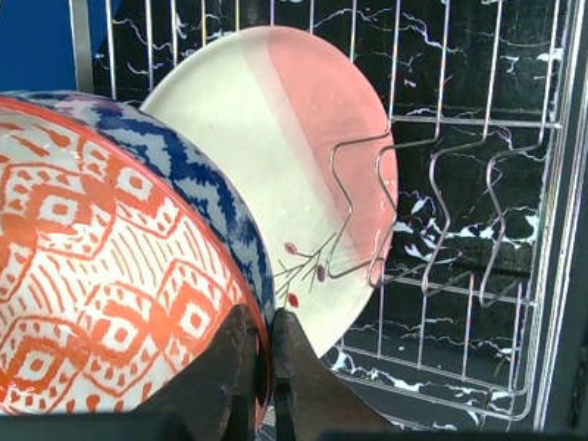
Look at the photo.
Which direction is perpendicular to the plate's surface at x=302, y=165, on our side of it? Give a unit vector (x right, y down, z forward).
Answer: [0.62, 0.25, -0.75]
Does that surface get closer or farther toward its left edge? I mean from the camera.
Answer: closer
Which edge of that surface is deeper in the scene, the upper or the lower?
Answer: the lower edge
